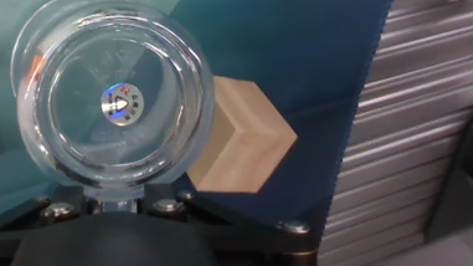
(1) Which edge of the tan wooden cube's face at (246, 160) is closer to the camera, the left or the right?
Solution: Left
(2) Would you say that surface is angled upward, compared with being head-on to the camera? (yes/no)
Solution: No
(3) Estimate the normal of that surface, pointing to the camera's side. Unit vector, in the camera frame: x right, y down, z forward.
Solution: x=0.47, y=0.67, z=-0.58
